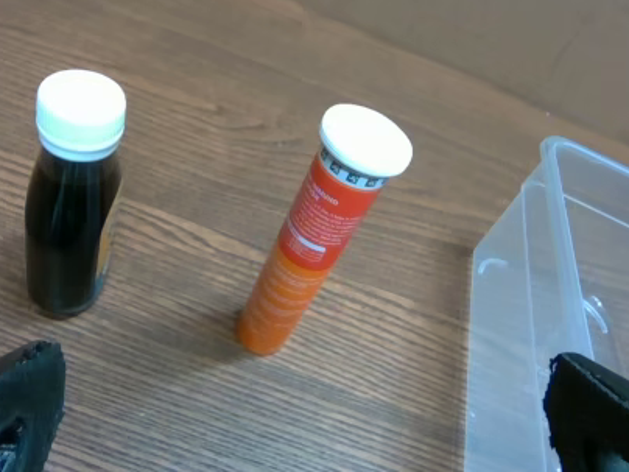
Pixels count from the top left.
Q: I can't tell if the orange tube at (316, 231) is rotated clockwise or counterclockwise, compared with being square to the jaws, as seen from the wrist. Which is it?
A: Clockwise
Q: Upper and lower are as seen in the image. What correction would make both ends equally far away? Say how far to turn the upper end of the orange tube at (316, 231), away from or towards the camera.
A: Turn it away from the camera by 49°
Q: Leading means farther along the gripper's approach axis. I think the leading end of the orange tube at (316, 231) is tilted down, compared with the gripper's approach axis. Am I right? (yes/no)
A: Yes
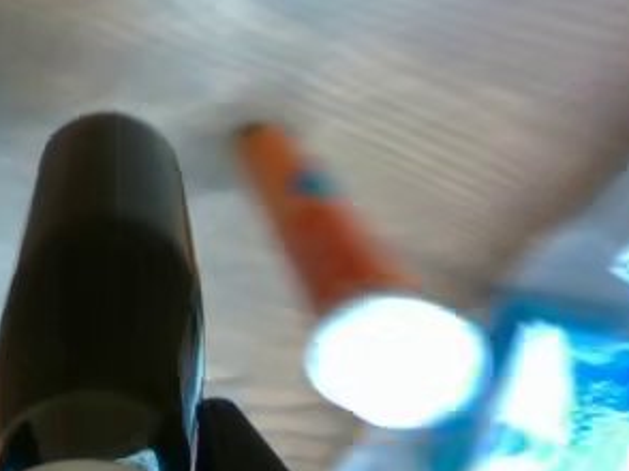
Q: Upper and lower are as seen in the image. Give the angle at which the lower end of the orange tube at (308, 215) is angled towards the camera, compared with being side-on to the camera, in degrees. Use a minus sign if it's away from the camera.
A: 61
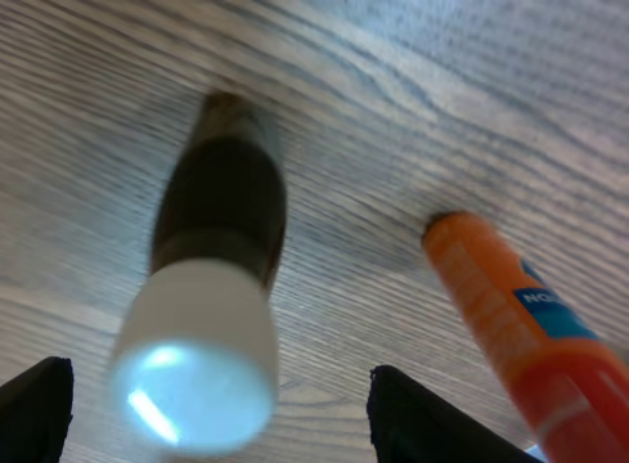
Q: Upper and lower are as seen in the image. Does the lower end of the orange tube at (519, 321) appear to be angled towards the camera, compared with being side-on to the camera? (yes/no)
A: Yes
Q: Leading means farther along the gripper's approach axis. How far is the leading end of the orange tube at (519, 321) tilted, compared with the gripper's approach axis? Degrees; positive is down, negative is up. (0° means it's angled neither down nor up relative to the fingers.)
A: -7
